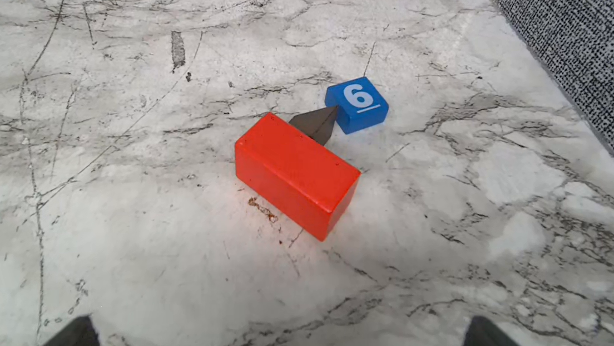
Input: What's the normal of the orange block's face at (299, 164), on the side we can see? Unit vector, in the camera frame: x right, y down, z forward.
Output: [0.11, -0.56, -0.82]
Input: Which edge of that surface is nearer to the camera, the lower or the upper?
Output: The lower edge.
